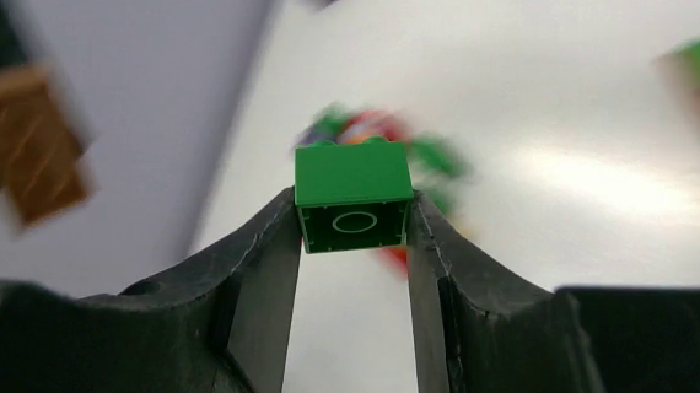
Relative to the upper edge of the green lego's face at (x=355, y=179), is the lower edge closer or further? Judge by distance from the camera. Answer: closer
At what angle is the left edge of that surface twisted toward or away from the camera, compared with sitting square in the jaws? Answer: 2 deg toward the camera
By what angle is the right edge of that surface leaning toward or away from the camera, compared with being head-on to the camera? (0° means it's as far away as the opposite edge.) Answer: 0 deg
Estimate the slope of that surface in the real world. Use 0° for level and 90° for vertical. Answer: 51 deg
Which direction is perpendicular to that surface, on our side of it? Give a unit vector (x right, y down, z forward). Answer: [-0.01, -0.56, -0.83]
